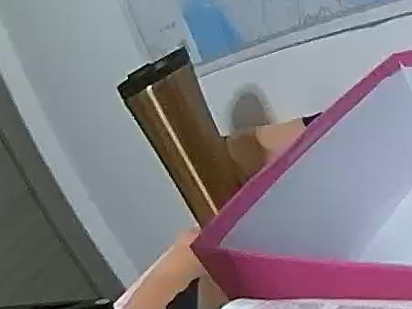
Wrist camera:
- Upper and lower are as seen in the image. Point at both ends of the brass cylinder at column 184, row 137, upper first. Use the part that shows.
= column 146, row 63 and column 225, row 209
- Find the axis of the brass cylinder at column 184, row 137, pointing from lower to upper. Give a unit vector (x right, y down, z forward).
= x=-0.48, y=-0.82, z=-0.31
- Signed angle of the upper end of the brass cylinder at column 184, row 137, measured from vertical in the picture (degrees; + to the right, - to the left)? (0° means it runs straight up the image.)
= -28
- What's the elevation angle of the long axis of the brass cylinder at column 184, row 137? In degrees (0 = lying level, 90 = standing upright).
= 84°.
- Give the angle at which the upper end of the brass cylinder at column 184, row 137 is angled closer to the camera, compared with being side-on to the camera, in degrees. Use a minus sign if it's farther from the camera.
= 16
